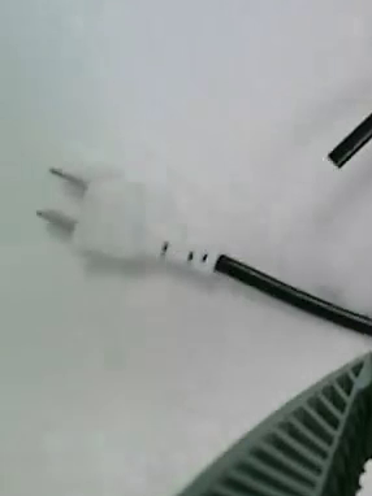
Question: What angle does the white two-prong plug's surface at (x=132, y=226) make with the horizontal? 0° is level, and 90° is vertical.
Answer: 2 degrees

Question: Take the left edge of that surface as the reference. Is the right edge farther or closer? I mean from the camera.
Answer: closer

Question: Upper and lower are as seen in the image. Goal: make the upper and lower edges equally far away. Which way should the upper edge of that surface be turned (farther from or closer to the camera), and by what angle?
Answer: turn it farther from the camera by 13 degrees

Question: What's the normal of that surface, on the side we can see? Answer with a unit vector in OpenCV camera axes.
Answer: [-0.33, 0.23, -0.92]

